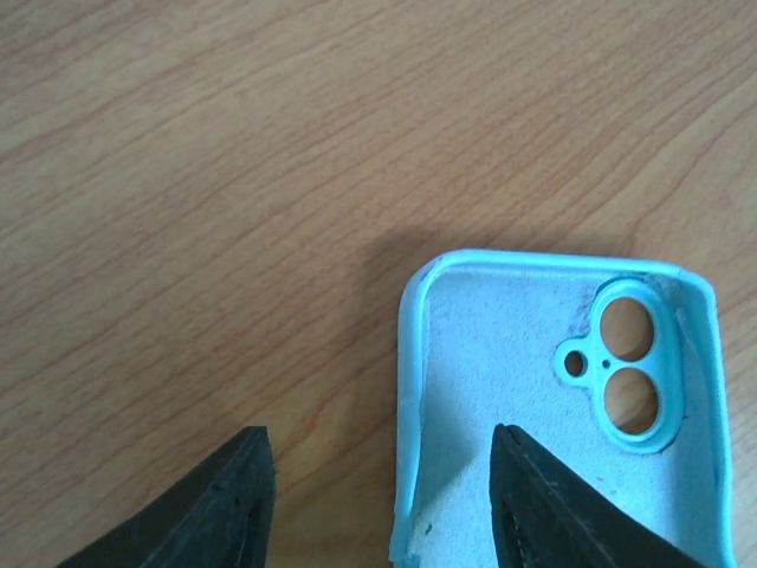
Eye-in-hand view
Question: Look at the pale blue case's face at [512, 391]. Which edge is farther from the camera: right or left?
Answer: the right edge

